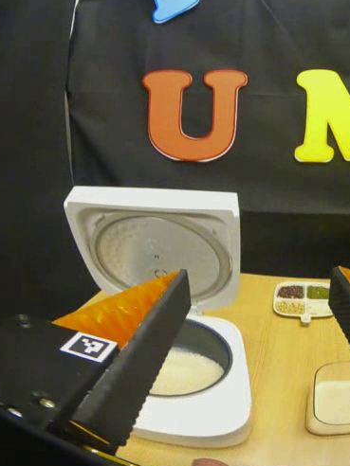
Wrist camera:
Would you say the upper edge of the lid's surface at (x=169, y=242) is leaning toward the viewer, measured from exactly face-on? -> Yes
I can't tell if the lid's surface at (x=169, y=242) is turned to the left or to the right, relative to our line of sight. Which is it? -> To the left
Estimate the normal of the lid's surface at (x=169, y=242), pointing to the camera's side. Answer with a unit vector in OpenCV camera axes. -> x=-0.20, y=0.60, z=-0.77
